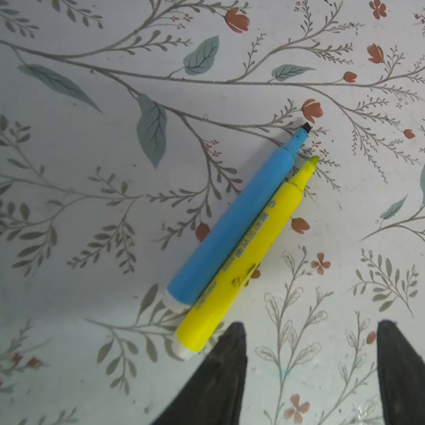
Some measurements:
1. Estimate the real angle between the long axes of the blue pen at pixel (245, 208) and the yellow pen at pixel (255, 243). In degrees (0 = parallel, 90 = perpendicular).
2 deg
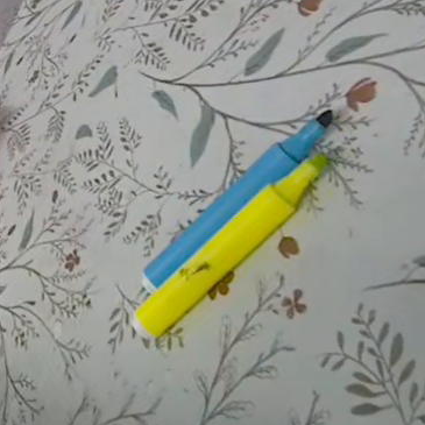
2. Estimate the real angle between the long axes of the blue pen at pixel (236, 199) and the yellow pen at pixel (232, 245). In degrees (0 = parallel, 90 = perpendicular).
2 deg
